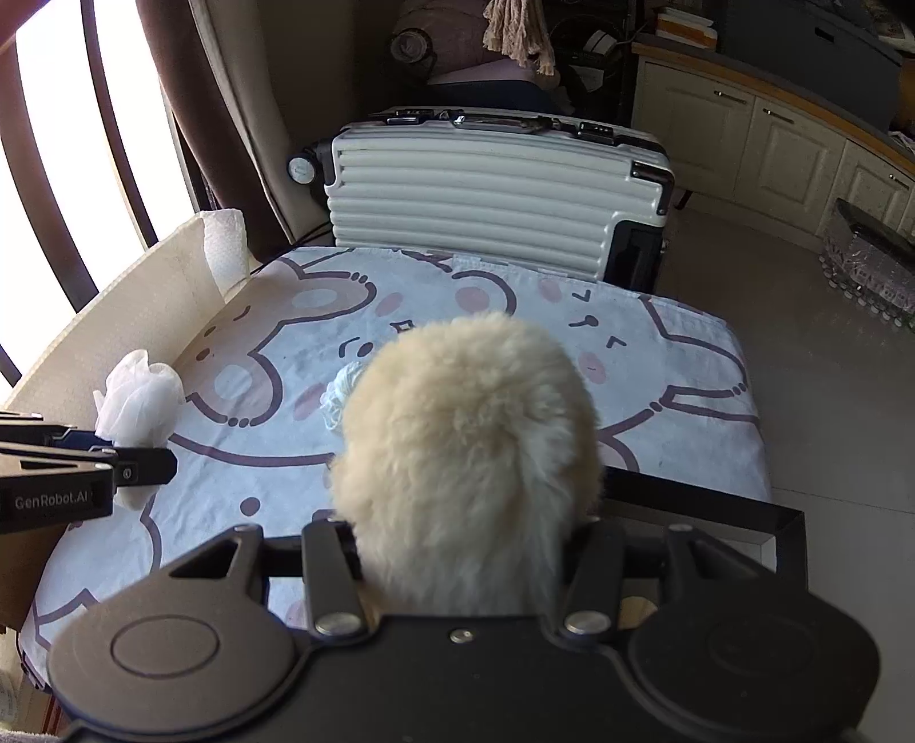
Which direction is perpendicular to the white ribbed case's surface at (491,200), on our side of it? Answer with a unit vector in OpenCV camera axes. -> [-0.29, 0.69, -0.66]
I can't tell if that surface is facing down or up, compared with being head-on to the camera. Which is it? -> Down.
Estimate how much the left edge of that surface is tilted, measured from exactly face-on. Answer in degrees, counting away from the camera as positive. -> 14
